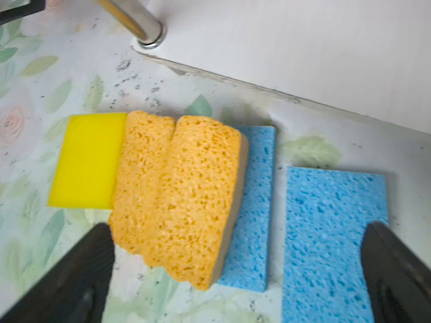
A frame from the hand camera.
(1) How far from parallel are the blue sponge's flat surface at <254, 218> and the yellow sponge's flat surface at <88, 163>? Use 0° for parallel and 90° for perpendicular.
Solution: 1 degree
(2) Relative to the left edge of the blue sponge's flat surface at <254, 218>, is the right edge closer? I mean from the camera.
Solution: yep
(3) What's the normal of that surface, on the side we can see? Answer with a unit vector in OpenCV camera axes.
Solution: [-0.35, -0.17, -0.92]
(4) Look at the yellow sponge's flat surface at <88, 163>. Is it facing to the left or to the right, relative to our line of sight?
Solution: left
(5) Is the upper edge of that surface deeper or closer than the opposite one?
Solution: deeper
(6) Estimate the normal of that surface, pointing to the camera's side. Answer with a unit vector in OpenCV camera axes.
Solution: [-0.34, -0.17, -0.93]
